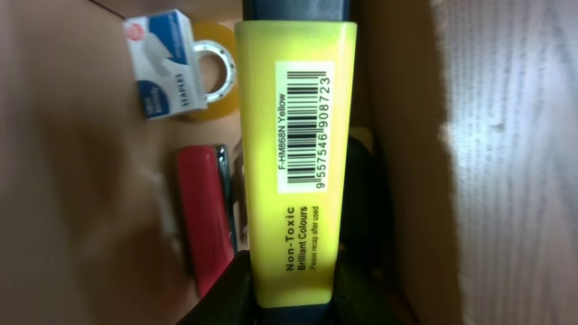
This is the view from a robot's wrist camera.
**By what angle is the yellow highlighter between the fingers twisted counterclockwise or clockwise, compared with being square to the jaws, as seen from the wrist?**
0°.

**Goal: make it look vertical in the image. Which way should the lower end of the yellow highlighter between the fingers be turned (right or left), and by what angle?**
Turn it right by 1°.

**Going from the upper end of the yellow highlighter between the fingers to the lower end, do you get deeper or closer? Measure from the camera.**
Deeper.

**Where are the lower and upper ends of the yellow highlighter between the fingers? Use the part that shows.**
(291, 323) and (295, 0)

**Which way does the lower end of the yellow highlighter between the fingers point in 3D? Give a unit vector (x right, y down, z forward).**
[-0.01, 0.94, 0.34]

